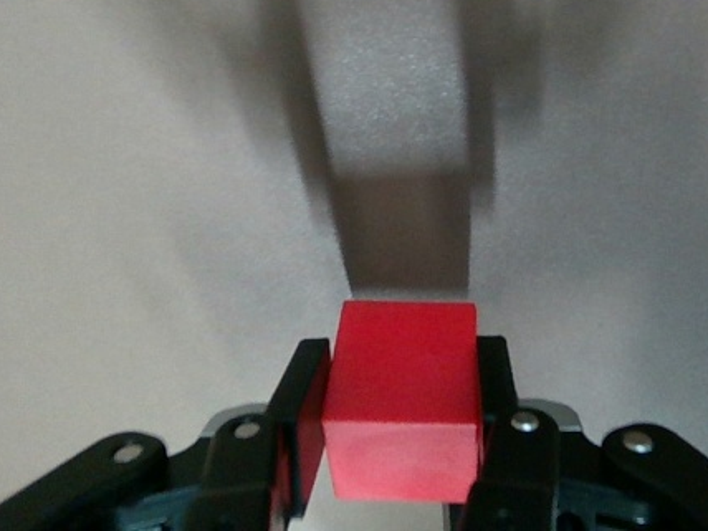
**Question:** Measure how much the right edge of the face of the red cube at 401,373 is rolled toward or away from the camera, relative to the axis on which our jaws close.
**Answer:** 2° toward

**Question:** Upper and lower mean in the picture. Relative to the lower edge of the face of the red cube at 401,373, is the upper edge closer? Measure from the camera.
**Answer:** no

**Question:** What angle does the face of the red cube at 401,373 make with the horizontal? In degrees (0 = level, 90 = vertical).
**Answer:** 88°

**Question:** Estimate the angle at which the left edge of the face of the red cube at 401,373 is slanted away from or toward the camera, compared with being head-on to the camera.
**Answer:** 6° away

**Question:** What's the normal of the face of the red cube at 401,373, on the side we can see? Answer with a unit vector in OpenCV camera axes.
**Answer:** [-0.12, -0.74, -0.67]

